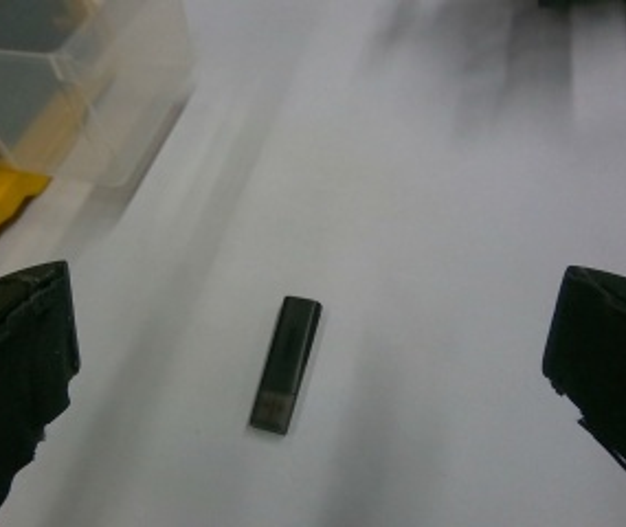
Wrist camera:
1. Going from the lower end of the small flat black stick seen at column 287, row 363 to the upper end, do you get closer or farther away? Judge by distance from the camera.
Farther away
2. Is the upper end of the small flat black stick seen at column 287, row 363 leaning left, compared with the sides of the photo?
Nope
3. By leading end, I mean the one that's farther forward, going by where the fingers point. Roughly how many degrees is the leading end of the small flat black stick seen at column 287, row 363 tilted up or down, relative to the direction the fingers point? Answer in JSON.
{"direction": "up", "degrees": 43}
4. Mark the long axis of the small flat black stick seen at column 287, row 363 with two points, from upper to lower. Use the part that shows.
column 307, row 298 and column 266, row 432
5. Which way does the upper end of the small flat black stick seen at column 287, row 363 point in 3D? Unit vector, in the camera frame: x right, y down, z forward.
x=0.25, y=-0.83, z=0.50
